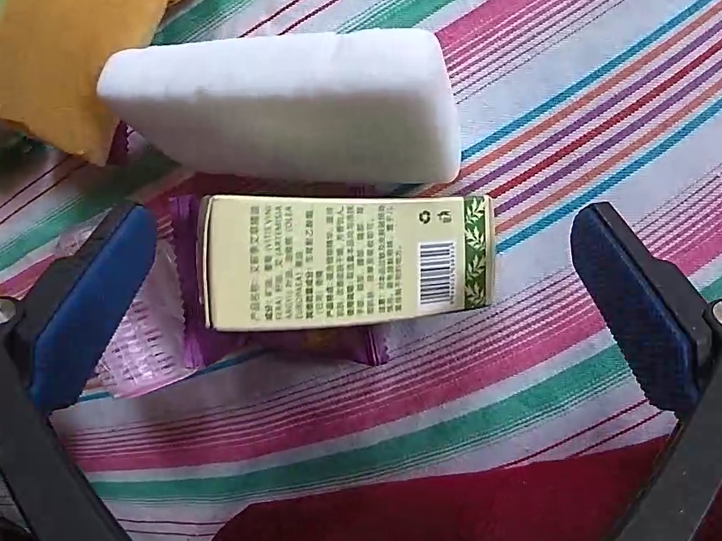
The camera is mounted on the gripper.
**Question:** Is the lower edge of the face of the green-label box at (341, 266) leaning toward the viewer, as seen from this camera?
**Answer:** Nope

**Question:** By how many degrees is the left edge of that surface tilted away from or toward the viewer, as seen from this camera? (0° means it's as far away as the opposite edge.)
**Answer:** 19 degrees toward the viewer

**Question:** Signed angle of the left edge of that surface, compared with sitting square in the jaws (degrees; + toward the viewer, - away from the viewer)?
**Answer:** 21

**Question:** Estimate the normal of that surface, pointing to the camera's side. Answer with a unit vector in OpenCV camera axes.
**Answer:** x=0.35, y=0.14, z=-0.92

